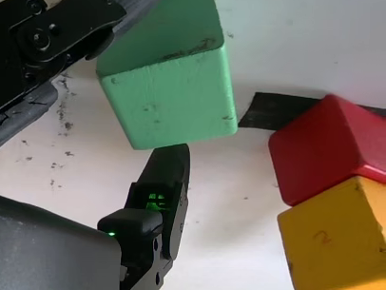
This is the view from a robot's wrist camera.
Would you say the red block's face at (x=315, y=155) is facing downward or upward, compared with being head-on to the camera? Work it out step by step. Normal (right, down, forward): (-0.82, -0.29, -0.50)
Result: Upward
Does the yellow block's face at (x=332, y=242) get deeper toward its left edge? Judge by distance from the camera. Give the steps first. Normal (right, down, forward): (-0.81, -0.25, -0.53)
Result: Yep
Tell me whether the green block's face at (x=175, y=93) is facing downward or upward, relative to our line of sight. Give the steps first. Normal (right, down, forward): (0.09, 0.78, -0.62)
Result: Downward
